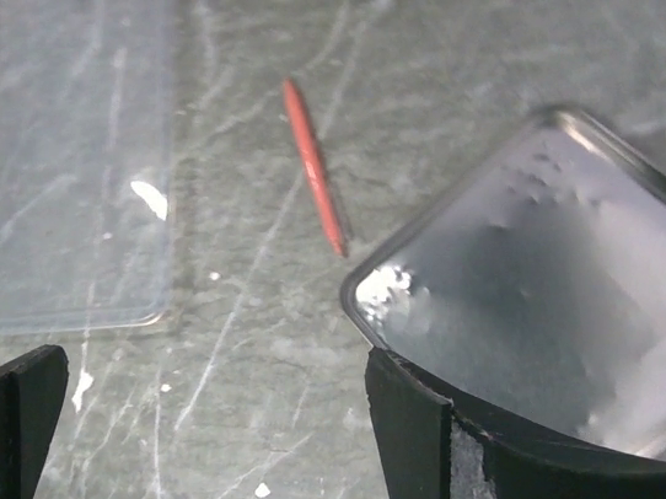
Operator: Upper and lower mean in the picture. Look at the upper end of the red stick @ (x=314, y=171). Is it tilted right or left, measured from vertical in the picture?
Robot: Left.
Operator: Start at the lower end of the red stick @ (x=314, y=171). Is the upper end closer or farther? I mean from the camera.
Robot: Farther.
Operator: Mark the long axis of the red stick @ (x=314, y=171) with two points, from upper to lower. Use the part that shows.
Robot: (x=286, y=78) and (x=340, y=258)
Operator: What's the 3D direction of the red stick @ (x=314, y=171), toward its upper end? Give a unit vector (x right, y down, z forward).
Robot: x=-0.28, y=-0.92, z=0.26
